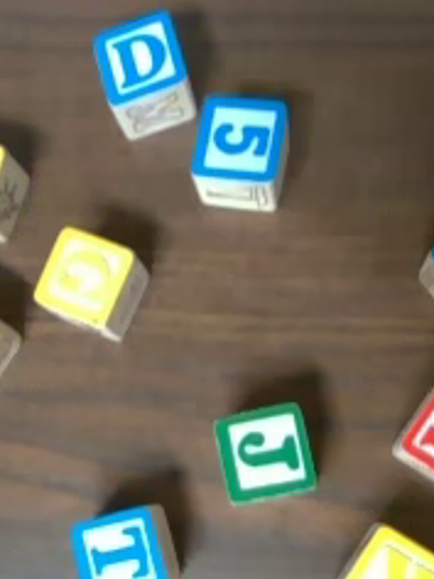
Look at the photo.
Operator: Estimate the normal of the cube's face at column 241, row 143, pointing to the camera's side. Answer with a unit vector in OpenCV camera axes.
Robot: (-0.12, -0.24, -0.96)
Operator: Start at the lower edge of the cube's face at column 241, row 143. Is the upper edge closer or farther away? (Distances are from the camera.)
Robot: farther away
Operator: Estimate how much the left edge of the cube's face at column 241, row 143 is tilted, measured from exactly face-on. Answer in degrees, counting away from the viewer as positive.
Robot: 6
